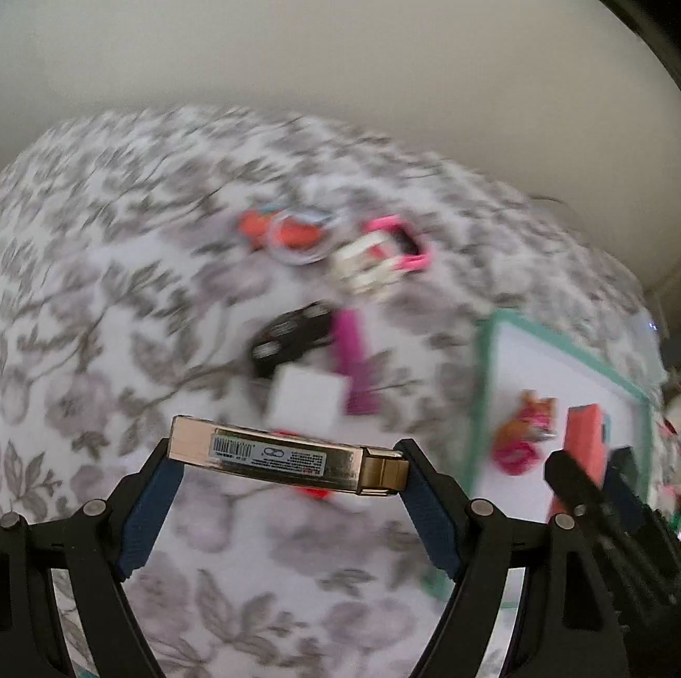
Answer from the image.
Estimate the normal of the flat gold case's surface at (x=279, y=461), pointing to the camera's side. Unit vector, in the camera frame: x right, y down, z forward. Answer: x=0.16, y=-0.26, z=-0.95
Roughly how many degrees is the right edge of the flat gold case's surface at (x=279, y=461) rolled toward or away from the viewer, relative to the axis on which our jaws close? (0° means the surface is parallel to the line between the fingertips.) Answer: toward the viewer by 1°
